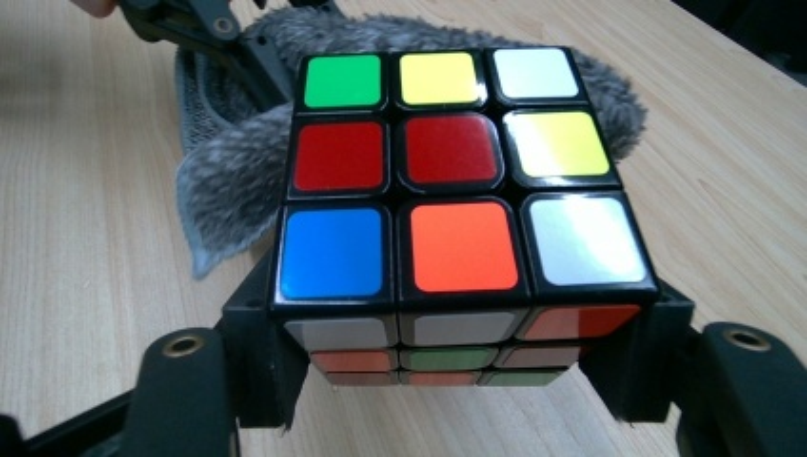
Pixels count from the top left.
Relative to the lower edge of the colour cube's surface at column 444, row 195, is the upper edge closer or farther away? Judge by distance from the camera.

Farther away.

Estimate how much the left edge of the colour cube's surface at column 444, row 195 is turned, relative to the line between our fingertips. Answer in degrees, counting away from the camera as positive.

2

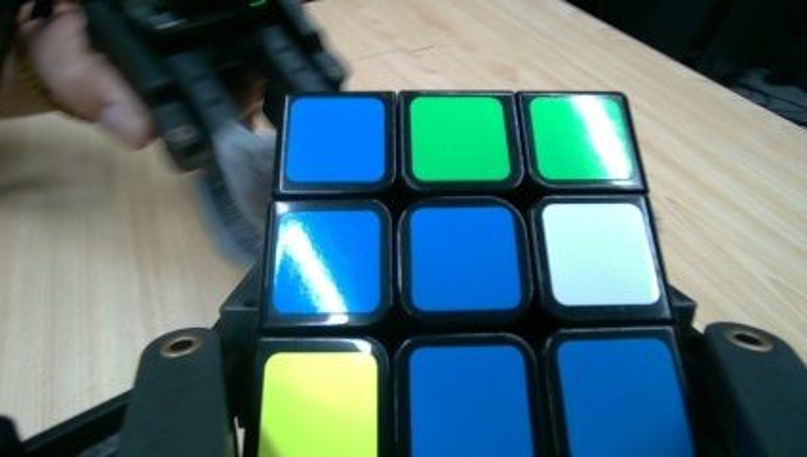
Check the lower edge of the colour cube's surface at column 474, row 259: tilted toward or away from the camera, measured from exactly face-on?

Toward the camera.

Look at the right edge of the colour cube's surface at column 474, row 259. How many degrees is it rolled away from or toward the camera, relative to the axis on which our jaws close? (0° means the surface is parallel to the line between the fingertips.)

Toward the camera by 1 degree.

